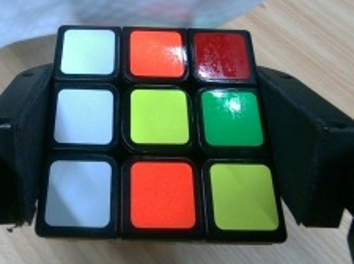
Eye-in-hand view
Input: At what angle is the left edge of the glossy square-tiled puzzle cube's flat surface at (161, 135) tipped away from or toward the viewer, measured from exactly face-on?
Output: 7° toward the viewer
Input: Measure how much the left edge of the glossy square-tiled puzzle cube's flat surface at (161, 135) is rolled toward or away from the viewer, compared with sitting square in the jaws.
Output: 0°
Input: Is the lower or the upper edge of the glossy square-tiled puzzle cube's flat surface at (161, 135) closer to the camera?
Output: the lower edge
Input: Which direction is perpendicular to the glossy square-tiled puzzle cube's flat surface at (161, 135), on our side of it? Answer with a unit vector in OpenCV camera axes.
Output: [0.16, -0.31, -0.94]
